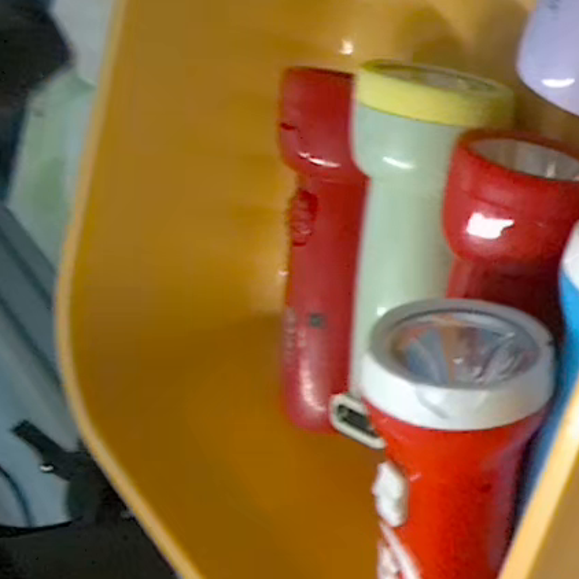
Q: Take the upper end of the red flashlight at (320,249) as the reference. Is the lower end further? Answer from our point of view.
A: yep
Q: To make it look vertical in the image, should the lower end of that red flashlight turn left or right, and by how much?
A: turn it right by 1°
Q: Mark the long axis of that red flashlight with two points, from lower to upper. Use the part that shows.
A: (317,429) and (322,69)
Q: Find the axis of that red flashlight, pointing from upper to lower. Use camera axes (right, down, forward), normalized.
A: [-0.01, 0.96, 0.27]
